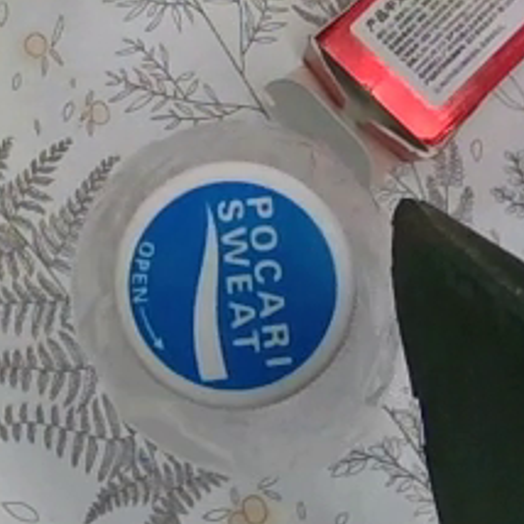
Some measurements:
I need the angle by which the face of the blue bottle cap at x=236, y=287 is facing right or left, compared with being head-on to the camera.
Left by 1 degree.
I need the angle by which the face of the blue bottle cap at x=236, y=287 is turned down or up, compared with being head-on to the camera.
Down by 1 degree.
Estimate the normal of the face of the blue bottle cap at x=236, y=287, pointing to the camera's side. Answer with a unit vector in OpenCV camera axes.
x=0.01, y=-0.01, z=-1.00
